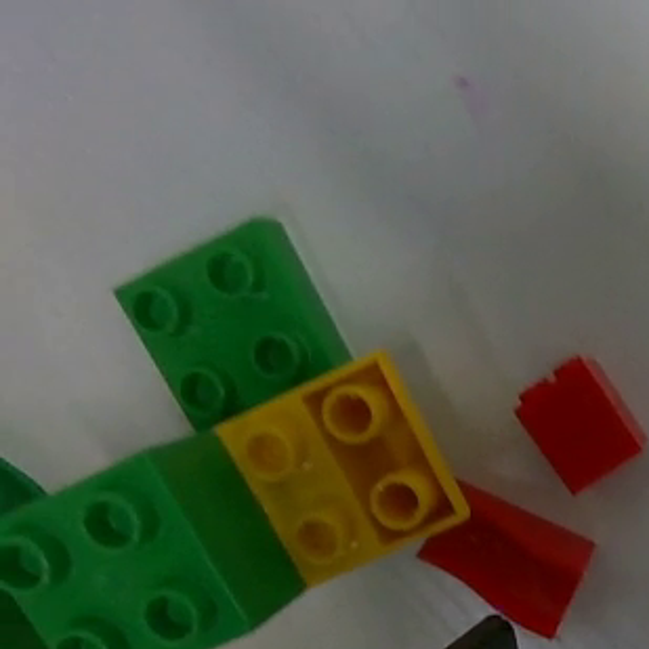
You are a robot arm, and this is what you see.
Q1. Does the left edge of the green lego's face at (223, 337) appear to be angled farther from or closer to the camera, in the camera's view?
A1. farther

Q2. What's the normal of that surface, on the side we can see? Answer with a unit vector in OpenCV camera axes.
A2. [-0.41, 0.00, -0.91]

